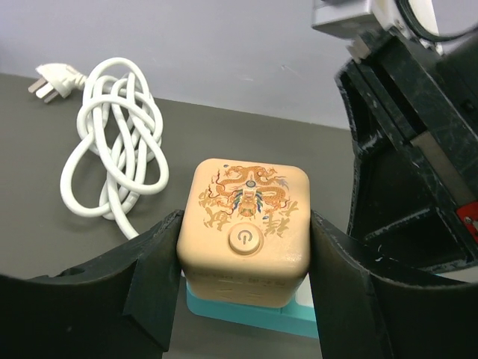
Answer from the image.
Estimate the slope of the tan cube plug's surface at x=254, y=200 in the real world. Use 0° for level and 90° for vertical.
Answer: 7°
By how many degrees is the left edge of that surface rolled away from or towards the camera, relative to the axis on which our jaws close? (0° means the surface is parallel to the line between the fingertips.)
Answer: 3° towards the camera
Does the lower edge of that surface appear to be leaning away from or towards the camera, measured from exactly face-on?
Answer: towards the camera
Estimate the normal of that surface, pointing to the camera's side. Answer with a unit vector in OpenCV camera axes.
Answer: x=0.03, y=-0.58, z=-0.82
